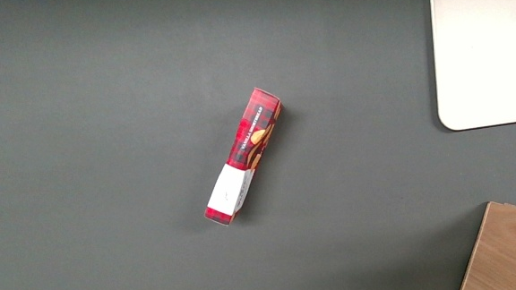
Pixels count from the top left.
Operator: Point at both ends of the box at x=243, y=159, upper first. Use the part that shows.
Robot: x=268, y=93 and x=218, y=222
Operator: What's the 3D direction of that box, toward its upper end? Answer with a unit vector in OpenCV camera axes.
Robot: x=0.37, y=-0.93, z=0.04
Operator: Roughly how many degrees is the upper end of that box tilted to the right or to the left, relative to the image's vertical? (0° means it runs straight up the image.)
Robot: to the right by 21°
